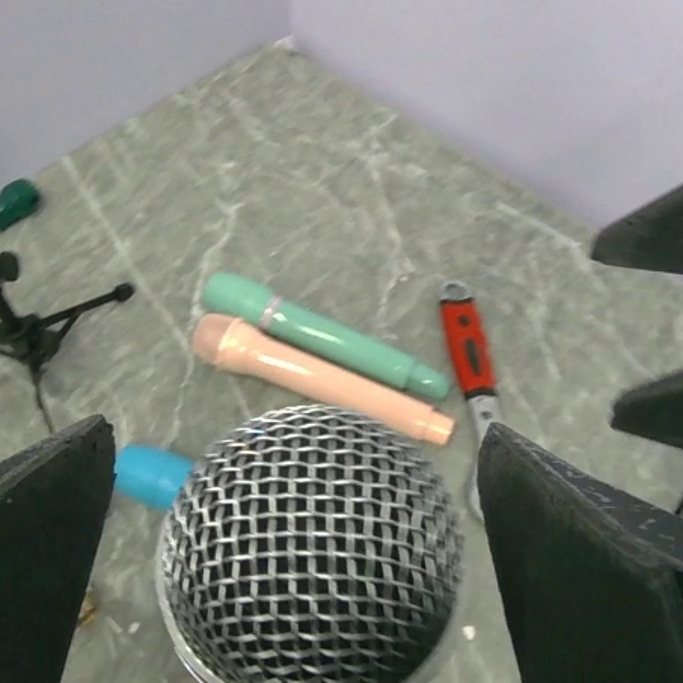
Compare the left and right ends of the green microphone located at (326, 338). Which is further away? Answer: Left
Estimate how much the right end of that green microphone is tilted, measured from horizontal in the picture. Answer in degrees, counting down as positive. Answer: 25
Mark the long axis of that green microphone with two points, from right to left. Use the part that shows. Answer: (447, 394) and (206, 283)
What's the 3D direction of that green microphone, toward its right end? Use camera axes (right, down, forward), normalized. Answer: [0.90, 0.41, -0.12]
